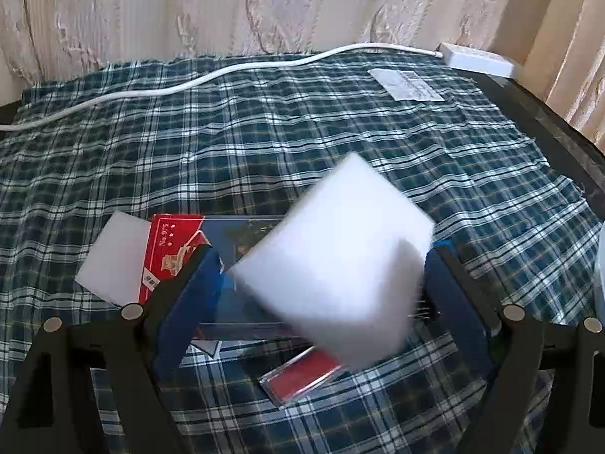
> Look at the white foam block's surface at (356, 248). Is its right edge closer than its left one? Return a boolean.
False
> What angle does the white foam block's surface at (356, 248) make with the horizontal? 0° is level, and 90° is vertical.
11 degrees.
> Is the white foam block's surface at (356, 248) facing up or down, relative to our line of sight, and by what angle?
28 degrees up.
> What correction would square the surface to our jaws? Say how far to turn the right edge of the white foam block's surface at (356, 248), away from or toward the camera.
Turn it 17 degrees toward the camera.
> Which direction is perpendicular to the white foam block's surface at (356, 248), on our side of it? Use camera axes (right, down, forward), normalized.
[0.26, -0.49, -0.83]
